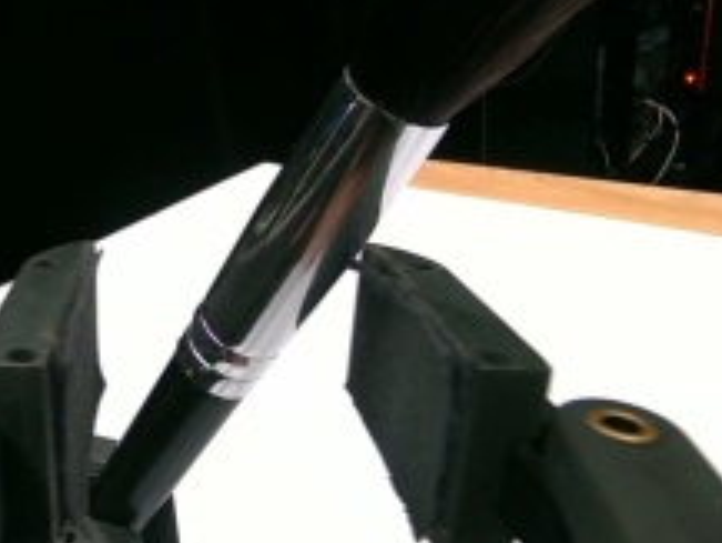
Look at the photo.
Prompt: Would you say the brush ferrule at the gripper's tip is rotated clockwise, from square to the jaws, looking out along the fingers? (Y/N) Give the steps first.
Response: Ends: lower column 200, row 386; upper column 395, row 98
Axis, upper to lower (right, down, forward): x=-0.52, y=0.70, z=0.49
Fingers: x=-0.25, y=-0.30, z=0.92
Result: Y

